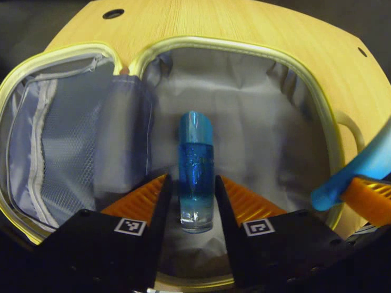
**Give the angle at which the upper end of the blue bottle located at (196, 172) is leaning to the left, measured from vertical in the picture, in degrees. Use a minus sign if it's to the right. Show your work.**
Ends: upper (197, 111); lower (194, 232)
Result: -1

